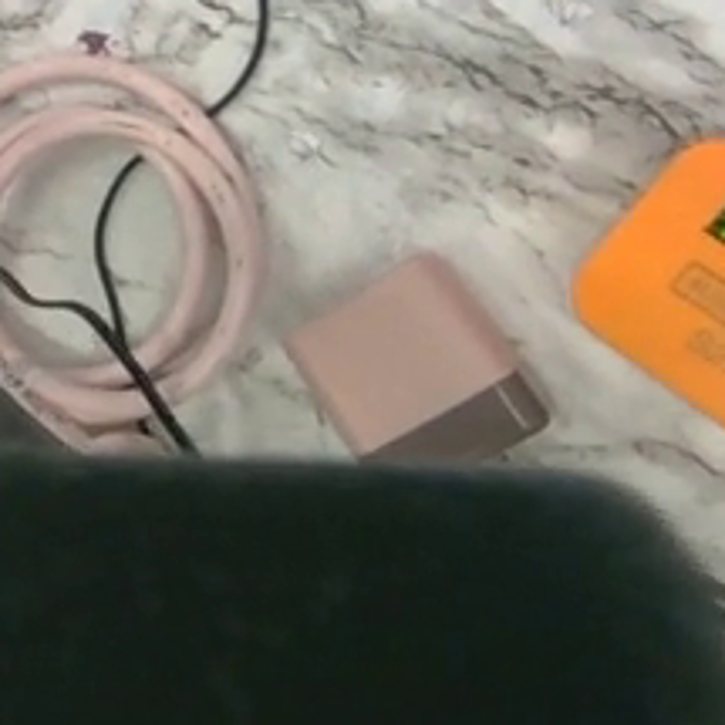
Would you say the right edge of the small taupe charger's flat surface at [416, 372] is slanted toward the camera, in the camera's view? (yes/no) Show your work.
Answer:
Normal (right, down, forward): (-0.20, 0.08, -0.98)
Result: yes
